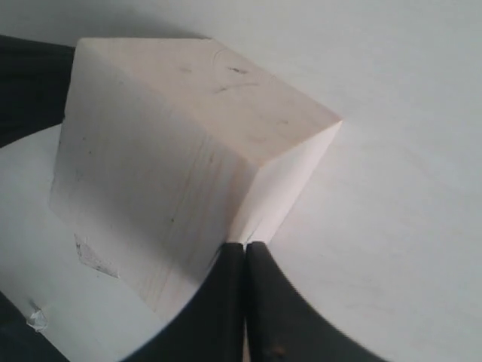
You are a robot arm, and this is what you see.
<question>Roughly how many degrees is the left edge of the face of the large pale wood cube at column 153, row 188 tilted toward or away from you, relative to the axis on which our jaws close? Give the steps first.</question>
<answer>Normal (right, down, forward): x=-0.50, y=0.28, z=-0.82
Line between the fingertips: x=1.00, y=0.02, z=0.02
Result: 31° away from me.</answer>
